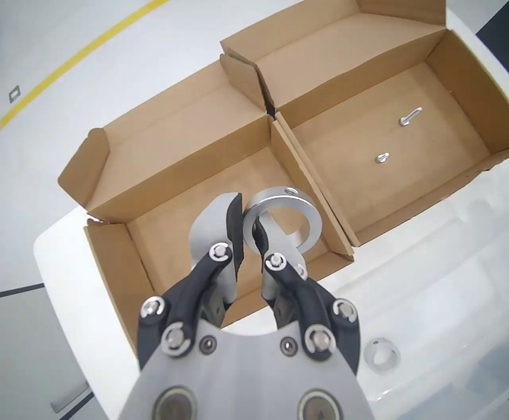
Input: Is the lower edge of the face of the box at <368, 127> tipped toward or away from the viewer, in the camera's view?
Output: toward the viewer
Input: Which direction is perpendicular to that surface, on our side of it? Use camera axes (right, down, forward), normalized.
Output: (-0.08, -0.08, -0.99)
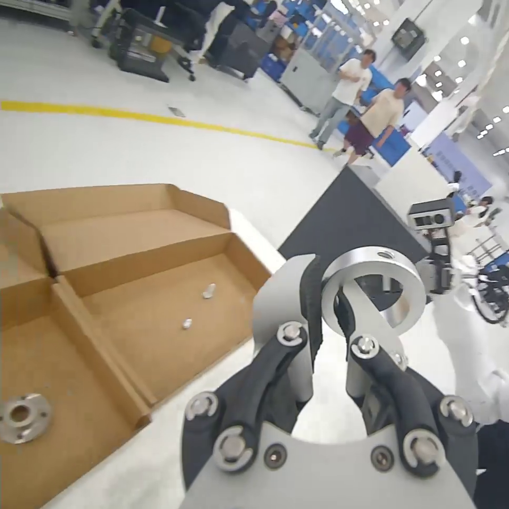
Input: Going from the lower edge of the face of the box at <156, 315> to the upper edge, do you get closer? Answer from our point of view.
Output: no
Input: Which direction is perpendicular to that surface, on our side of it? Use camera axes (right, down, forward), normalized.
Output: (0.44, -0.63, -0.64)
